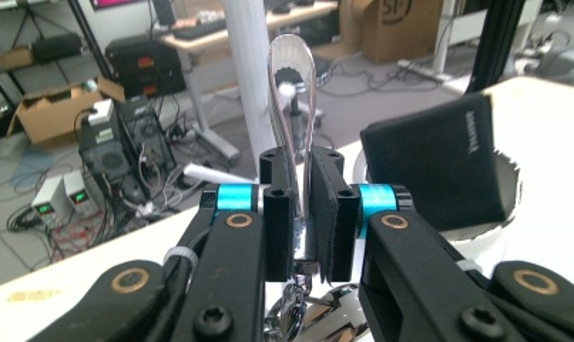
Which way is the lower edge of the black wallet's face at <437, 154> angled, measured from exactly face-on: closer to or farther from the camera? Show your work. Normal (right, down, forward): x=-0.04, y=0.35, z=-0.94
Result: Farther.
